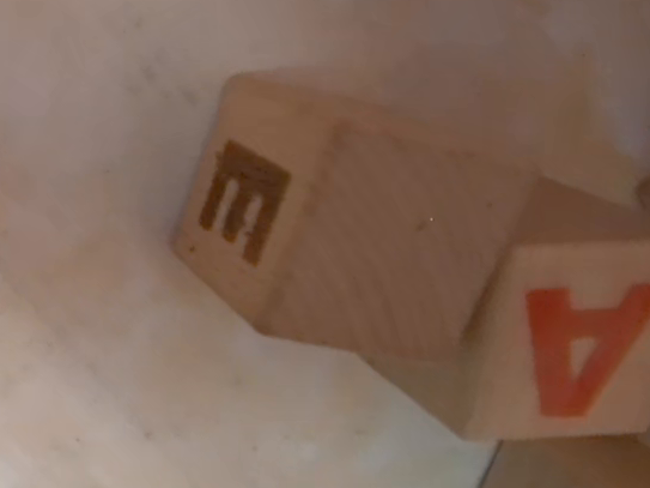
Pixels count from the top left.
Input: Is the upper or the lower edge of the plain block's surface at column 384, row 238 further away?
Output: Lower.
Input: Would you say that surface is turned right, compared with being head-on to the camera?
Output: Yes.
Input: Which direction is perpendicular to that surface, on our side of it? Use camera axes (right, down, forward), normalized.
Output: [0.53, 0.34, -0.78]
